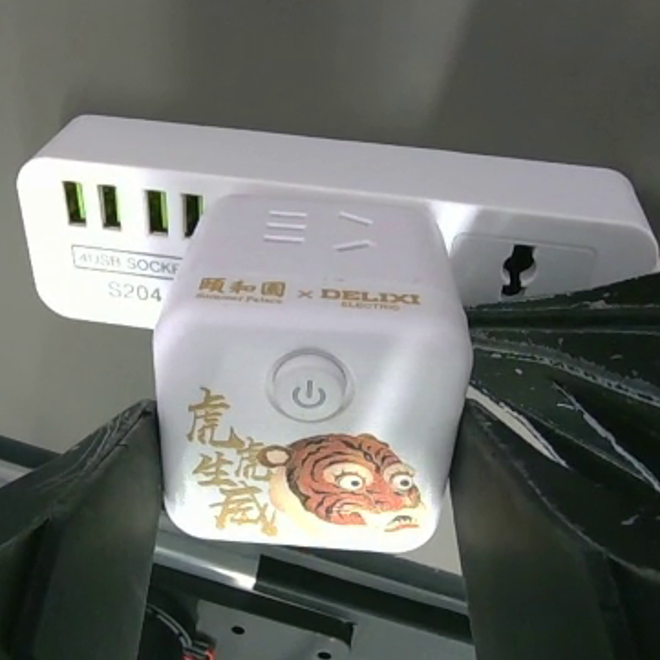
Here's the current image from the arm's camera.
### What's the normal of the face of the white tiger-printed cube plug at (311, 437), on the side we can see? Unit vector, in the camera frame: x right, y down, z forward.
(0.00, 0.49, -0.87)

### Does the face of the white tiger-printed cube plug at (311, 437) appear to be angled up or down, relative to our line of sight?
Down.

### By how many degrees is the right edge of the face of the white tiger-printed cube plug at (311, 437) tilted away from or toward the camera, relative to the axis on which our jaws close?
1 degree toward.

